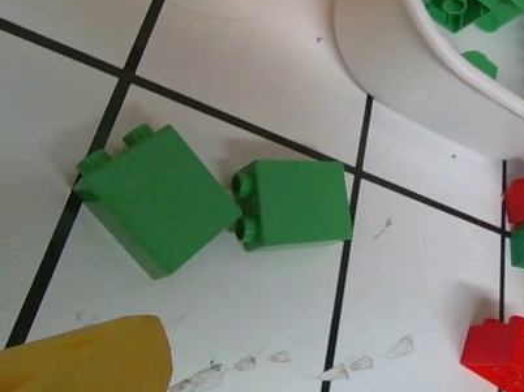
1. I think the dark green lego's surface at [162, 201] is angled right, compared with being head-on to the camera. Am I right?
yes
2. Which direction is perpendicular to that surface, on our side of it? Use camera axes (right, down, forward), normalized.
(0.41, -0.22, -0.89)
